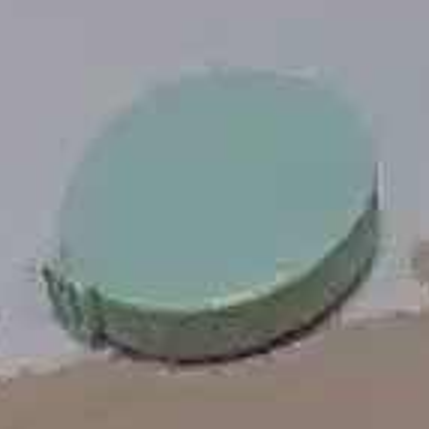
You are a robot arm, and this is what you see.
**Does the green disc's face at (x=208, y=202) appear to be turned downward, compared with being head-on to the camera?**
no

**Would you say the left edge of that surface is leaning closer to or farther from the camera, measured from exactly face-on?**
farther from the camera

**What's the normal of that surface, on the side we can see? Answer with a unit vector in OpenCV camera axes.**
x=-0.13, y=-0.67, z=-0.73

